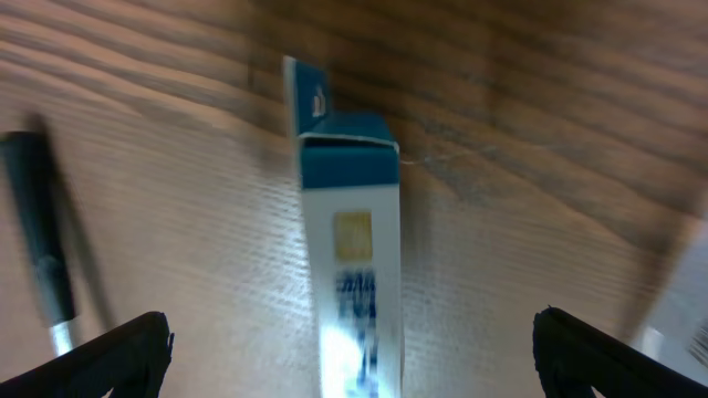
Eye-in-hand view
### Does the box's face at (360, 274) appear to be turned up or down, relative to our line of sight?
Down.

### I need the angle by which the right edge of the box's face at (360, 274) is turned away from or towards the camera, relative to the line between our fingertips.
Towards by 1°.

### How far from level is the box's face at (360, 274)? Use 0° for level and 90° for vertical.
3°.

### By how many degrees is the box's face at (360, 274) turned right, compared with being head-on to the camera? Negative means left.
0

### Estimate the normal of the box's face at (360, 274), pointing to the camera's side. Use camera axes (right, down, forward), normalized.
x=-0.02, y=0.32, z=-0.95

